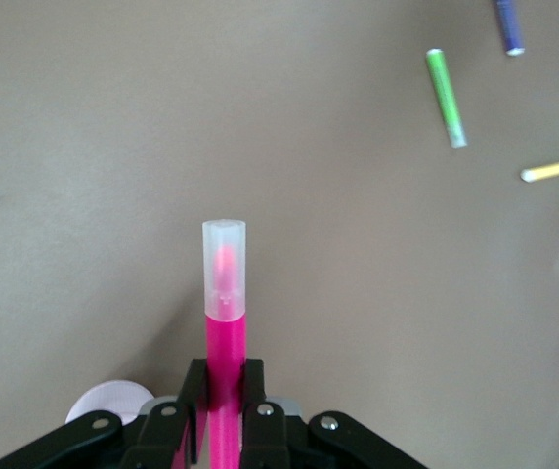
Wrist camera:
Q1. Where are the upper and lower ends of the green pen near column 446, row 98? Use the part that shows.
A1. column 432, row 48 and column 460, row 147

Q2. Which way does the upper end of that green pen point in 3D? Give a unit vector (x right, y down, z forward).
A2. [-0.29, -0.95, -0.08]

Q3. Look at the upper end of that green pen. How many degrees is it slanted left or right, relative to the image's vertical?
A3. 15 deg left

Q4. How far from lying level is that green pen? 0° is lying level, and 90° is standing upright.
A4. 0 deg

